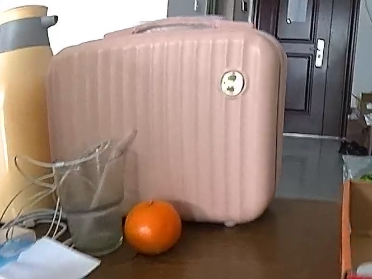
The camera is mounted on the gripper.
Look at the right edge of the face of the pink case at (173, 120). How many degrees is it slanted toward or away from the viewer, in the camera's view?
Toward by 19°
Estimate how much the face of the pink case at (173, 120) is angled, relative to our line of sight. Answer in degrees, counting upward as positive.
-11
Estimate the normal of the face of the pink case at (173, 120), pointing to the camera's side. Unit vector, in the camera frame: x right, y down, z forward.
(-0.29, 0.22, -0.93)
